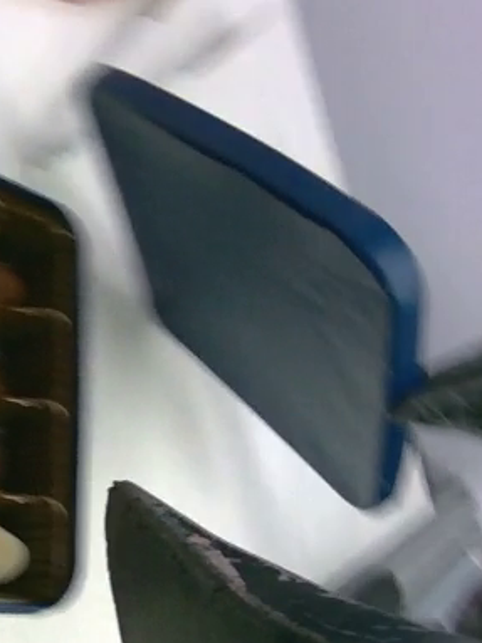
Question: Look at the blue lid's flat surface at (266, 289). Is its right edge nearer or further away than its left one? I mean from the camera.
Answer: Nearer.

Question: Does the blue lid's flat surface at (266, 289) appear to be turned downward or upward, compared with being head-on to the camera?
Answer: Down.

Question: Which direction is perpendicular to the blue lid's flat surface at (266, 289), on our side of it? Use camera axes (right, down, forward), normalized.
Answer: x=-0.75, y=0.56, z=-0.37

